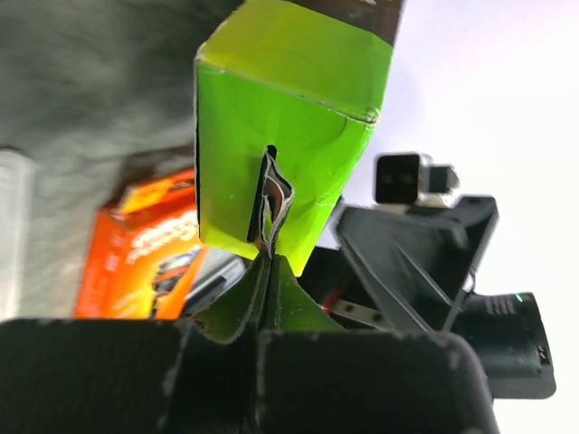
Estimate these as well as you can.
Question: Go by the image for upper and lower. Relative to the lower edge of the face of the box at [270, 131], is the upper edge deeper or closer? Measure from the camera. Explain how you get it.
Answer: Normal (right, down, forward): (-0.19, 0.66, -0.73)
Result: closer

